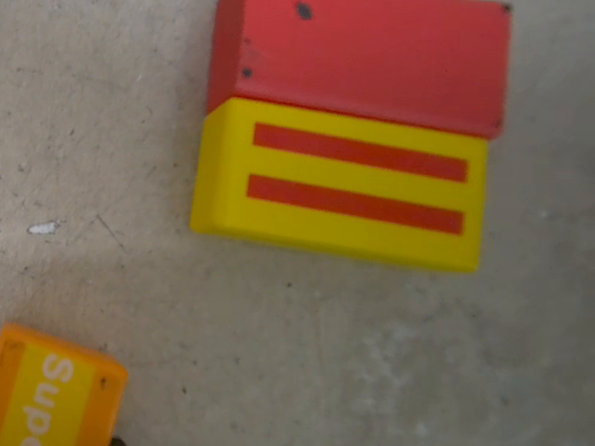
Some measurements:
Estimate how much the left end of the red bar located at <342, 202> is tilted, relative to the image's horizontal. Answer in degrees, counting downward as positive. -10
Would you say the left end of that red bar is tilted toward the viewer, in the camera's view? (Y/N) Y
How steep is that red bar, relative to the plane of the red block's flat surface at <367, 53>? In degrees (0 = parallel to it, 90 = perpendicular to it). 1°
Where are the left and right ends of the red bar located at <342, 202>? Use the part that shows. <247, 185> and <465, 224>
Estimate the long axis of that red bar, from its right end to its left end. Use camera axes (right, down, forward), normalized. [-0.82, -0.17, -0.54]
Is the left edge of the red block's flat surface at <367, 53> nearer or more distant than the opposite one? nearer
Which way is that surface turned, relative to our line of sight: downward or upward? up
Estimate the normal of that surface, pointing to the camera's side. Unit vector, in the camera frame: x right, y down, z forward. [0.55, -0.10, -0.83]
